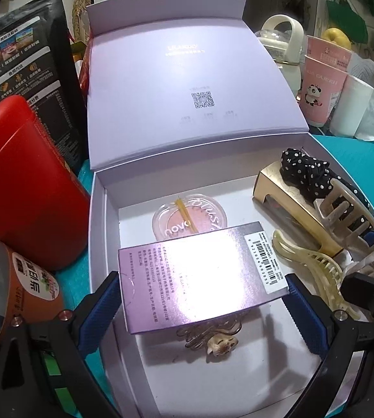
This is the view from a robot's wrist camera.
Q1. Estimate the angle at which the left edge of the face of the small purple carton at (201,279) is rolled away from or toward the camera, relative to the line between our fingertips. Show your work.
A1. Normal (right, down, forward): x=-0.02, y=-0.55, z=-0.84
Line between the fingertips: x=1.00, y=0.01, z=-0.06
Result: 2° toward

